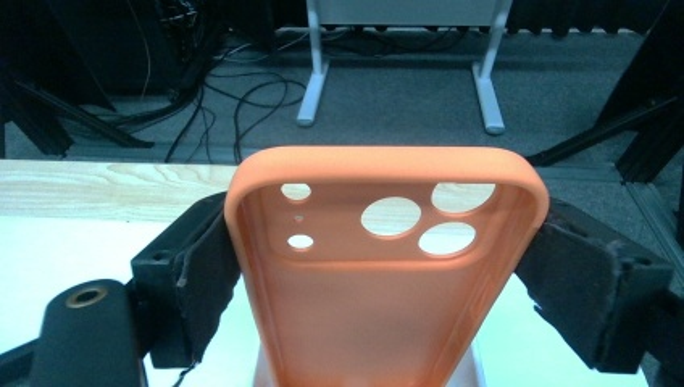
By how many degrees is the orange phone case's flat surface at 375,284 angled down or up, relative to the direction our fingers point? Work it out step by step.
Normal (right, down, forward): (0.00, 0.59, -0.81)
Fingers: (-0.01, -0.31, 0.95)
Result: 18° down
